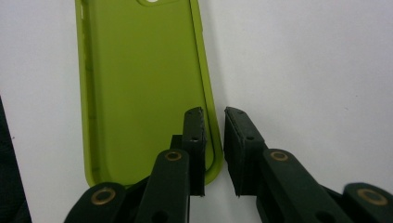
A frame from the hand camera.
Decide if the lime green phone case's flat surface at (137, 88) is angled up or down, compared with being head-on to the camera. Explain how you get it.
Normal (right, down, forward): [-0.09, -0.12, -0.99]
Result: up
